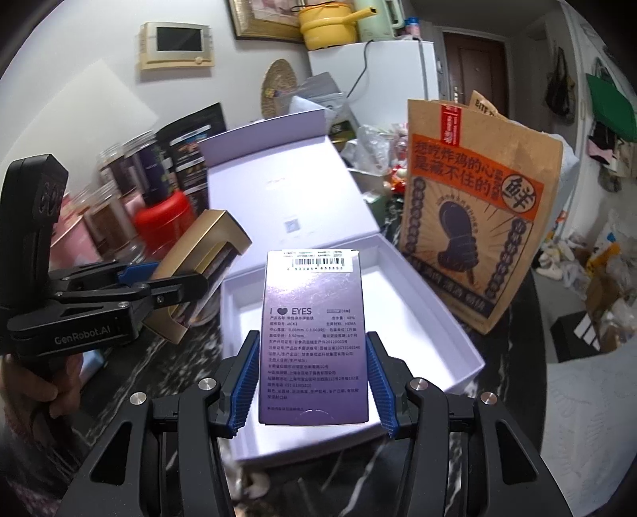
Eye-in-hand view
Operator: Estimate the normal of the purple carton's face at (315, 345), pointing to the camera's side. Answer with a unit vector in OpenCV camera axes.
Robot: x=0.01, y=-0.48, z=-0.88
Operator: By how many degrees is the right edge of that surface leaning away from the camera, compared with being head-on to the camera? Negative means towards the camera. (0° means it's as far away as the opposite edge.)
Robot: 0
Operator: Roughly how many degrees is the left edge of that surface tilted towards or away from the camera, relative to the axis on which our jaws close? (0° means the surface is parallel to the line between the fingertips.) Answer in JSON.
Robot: {"direction": "away", "degrees": 1}
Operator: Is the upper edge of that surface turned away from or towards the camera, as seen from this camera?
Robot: away
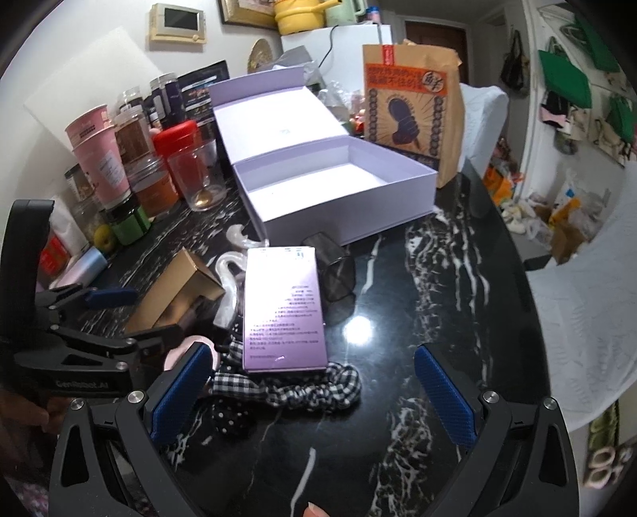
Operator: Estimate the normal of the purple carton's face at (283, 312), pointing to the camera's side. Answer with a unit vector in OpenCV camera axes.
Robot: x=0.12, y=-0.59, z=-0.80
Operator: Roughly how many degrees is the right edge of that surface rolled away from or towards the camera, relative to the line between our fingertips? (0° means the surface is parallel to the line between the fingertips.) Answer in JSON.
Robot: {"direction": "away", "degrees": 6}
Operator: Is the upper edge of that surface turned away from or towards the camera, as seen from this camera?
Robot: away
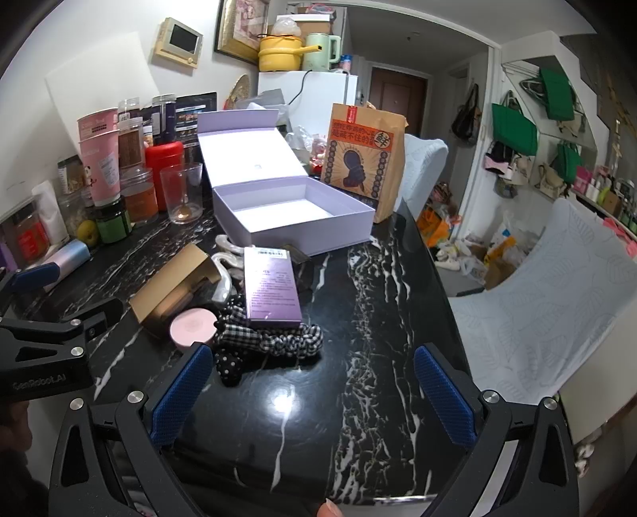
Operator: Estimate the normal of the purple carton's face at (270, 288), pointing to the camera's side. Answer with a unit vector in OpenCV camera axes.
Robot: x=0.34, y=-0.69, z=-0.64
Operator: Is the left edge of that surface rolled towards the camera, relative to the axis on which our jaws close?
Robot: yep
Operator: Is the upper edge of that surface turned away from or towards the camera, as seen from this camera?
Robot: away
